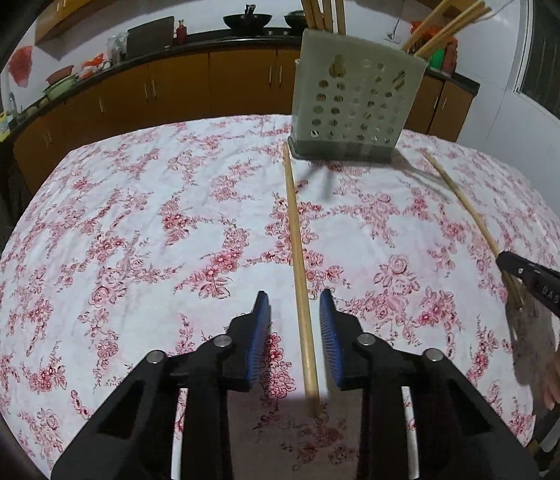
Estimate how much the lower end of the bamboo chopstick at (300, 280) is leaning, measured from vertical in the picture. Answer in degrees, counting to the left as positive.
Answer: -6
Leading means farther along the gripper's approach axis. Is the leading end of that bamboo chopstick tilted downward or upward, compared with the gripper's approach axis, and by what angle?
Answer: Up by 36 degrees.
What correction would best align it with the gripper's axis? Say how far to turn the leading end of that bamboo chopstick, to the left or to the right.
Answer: Turn it right by 5 degrees.
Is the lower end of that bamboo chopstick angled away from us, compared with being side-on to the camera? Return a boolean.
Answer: False
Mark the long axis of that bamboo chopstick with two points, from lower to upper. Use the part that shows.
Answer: (313, 416) and (285, 142)
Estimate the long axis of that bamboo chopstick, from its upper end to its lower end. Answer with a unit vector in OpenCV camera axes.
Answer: x=0.04, y=0.78, z=-0.63
